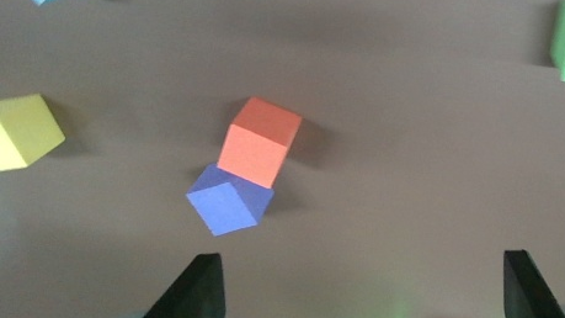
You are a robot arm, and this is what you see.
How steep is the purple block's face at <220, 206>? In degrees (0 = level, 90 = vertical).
1°
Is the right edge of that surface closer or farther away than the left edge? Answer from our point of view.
Closer
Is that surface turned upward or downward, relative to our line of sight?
Down
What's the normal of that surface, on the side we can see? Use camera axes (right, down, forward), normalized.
[-0.30, 0.53, -0.80]
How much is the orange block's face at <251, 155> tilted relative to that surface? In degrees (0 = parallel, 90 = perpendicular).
1°
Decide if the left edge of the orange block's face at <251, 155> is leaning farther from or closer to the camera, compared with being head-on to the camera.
Farther
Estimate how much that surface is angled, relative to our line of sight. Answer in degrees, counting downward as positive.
34
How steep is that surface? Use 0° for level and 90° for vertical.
1°
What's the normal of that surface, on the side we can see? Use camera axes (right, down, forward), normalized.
[-0.32, 0.53, -0.79]
